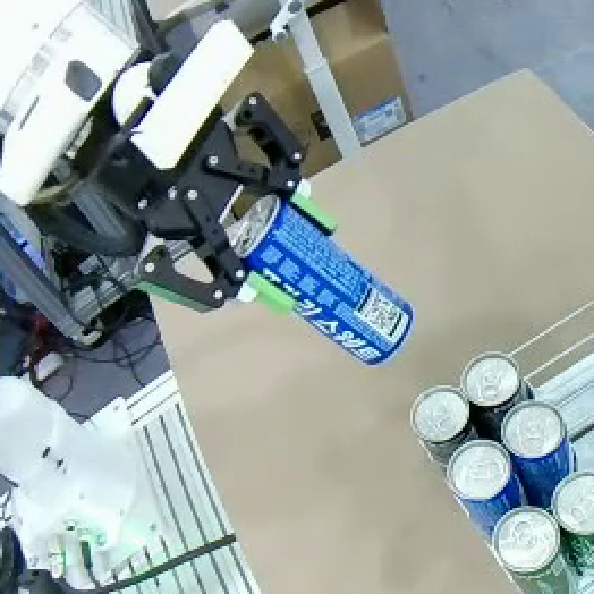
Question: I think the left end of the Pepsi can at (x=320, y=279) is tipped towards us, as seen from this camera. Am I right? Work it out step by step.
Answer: Ends: left (x=242, y=211); right (x=399, y=346)
Axis, right to left (right, down, forward): x=-0.71, y=-0.57, z=-0.41
Result: yes

